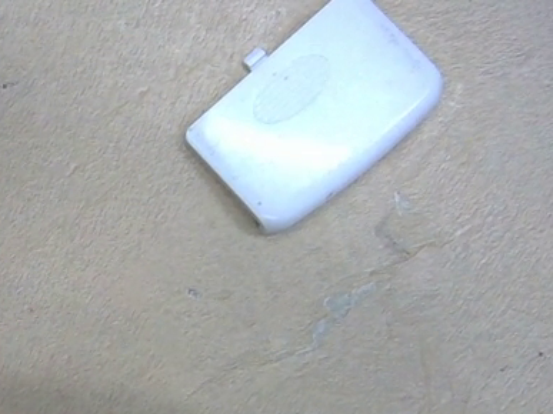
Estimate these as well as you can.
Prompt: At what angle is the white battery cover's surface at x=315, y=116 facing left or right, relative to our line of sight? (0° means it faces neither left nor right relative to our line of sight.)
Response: 17 degrees right

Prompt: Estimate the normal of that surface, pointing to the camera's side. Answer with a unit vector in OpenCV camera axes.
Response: [0.25, -0.12, -0.96]

